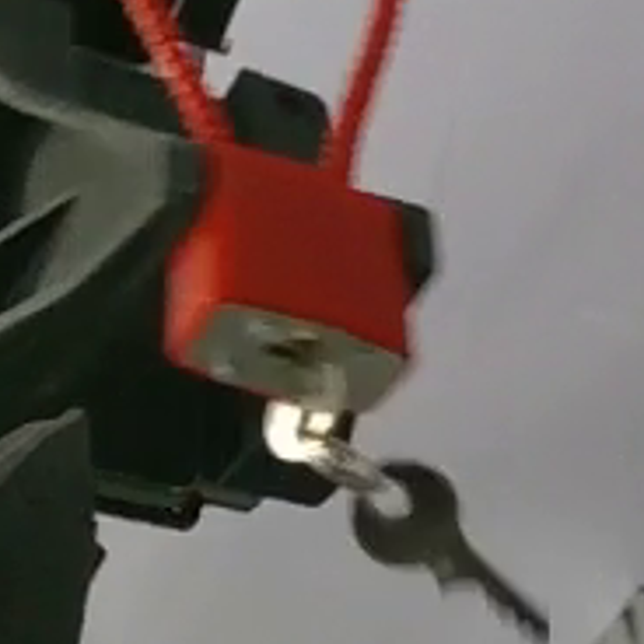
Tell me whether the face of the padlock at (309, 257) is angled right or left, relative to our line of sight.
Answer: Right.
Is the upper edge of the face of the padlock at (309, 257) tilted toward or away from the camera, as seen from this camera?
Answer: Away.
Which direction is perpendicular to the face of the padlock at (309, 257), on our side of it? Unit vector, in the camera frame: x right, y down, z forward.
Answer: [0.50, -0.34, -0.80]
